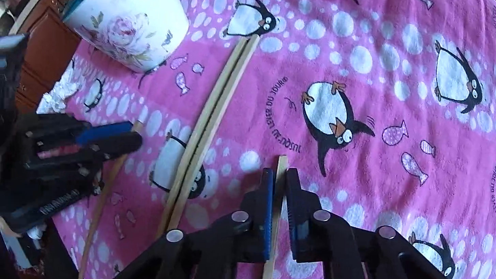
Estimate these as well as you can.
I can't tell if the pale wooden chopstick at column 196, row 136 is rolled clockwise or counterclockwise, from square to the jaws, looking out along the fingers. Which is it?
Clockwise

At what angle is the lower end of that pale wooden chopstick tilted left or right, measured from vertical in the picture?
23° left

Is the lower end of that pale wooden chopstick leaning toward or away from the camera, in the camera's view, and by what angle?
7° toward the camera

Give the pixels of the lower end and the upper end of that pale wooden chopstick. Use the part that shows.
column 159, row 238 and column 245, row 37

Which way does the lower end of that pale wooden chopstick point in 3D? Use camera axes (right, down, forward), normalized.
[-0.36, 0.92, -0.17]

